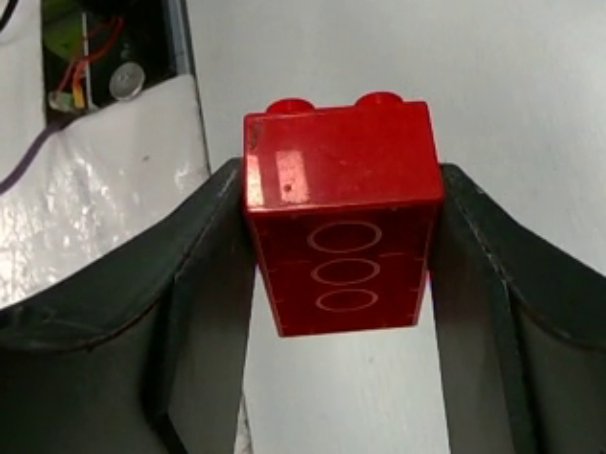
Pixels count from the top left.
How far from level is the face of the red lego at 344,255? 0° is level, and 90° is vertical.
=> 82°
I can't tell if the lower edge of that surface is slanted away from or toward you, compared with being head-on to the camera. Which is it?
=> Away
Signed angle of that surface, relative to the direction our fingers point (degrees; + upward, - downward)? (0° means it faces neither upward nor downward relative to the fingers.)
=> -5
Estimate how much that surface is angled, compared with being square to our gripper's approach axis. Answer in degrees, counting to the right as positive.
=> 4
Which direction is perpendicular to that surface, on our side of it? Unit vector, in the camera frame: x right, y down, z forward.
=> x=0.04, y=0.91, z=-0.42
